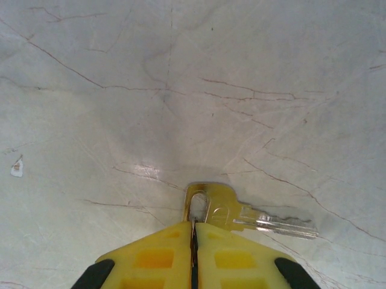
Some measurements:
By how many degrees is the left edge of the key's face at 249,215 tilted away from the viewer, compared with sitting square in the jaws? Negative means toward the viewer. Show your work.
Normal (right, down, forward): x=-0.11, y=0.30, z=-0.95
Line between the fingertips: x=1.00, y=-0.01, z=0.00
Result: 7

